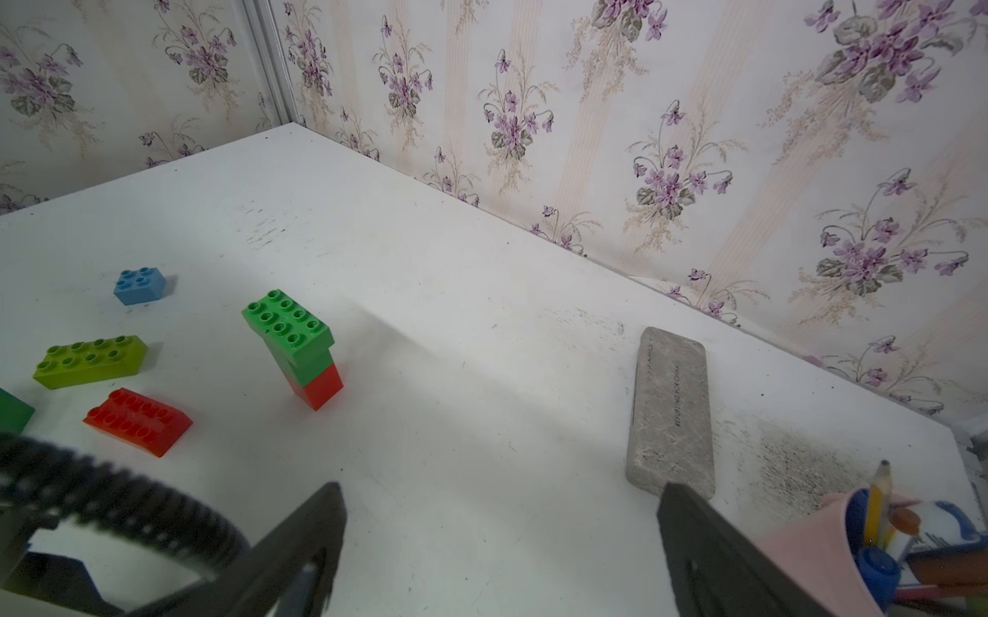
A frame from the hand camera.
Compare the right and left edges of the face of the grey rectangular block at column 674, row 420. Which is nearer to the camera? the left edge
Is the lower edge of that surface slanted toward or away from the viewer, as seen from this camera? toward
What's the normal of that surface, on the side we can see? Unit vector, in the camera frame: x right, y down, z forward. x=0.11, y=-0.68, z=-0.73
